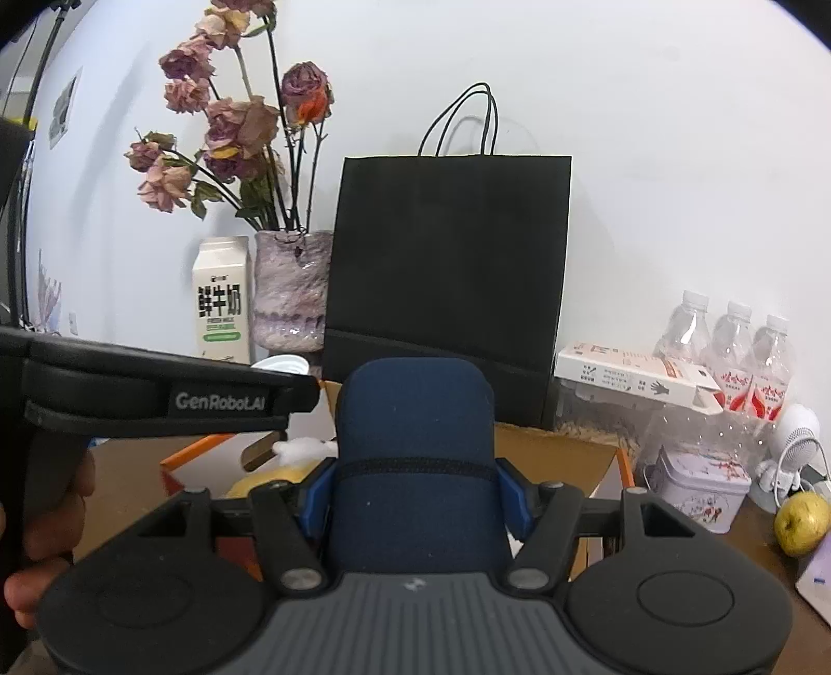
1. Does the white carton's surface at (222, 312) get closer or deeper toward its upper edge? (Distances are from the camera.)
closer
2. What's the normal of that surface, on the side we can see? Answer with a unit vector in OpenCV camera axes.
(0.27, 0.22, -0.94)
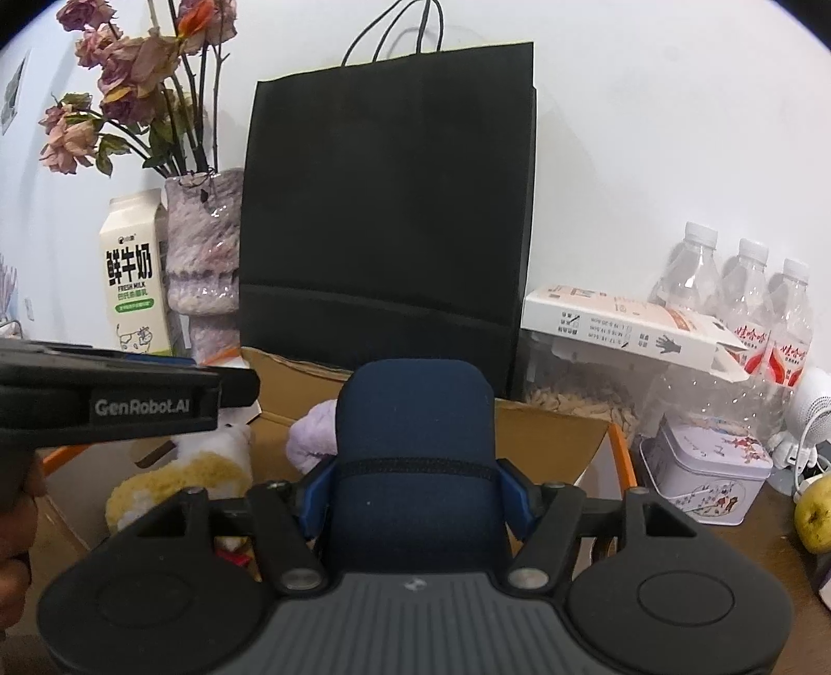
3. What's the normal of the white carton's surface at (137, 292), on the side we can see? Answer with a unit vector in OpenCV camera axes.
(0.35, 0.31, -0.88)
